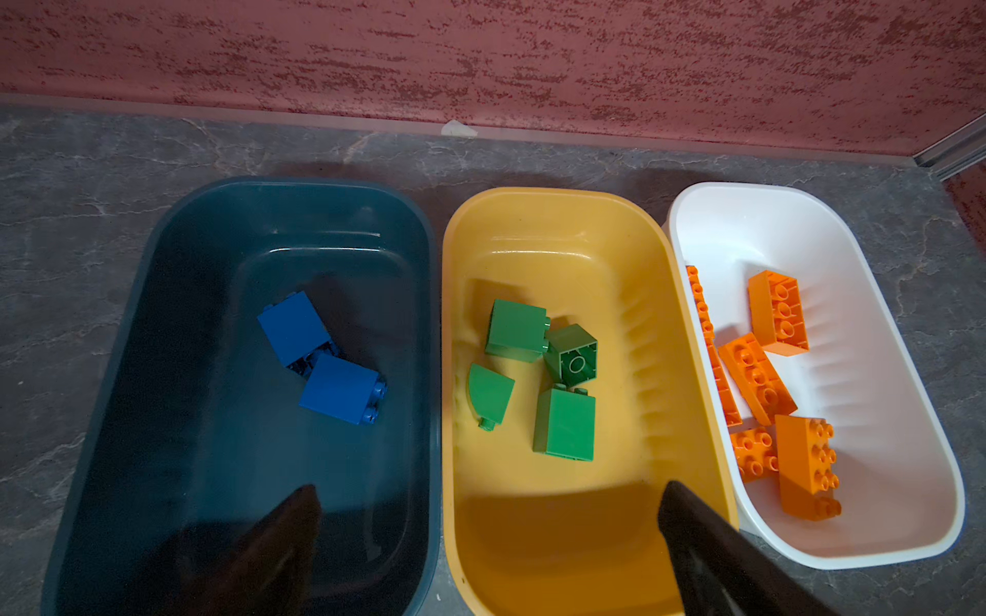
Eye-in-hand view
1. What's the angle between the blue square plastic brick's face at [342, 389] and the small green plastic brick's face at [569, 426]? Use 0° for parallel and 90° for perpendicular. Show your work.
Normal (right, down, forward): [0.16, -0.33, -0.93]
Other normal: [0.15, -0.35, -0.92]
Result: 1 deg.
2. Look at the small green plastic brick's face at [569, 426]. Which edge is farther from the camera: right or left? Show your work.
Normal (right, down, forward): [0.15, -0.35, -0.92]
Result: The right edge.
